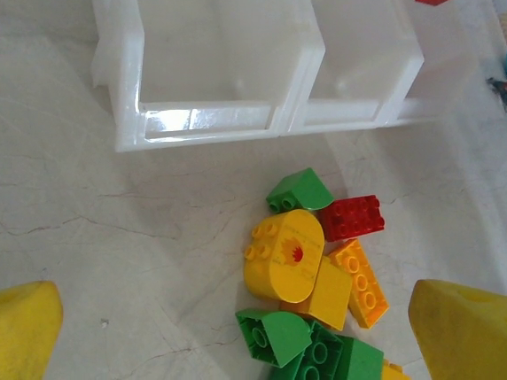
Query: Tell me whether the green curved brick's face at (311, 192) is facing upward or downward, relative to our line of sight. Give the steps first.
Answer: Normal (right, down, forward): [0.53, -0.22, -0.82]
Result: upward
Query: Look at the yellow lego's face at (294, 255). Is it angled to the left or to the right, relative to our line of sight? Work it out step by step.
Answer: Normal (right, down, forward): [0.54, -0.23, -0.81]
Result: to the right
